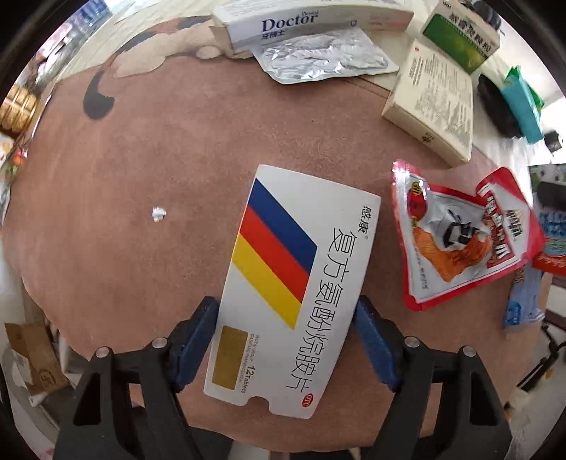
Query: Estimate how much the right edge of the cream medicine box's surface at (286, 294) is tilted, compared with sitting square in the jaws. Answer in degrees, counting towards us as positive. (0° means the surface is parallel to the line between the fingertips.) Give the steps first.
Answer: Normal (right, down, forward): (-0.04, -0.12, -0.99)
Line between the fingertips: (1.00, 0.01, 0.00)
Result: 2
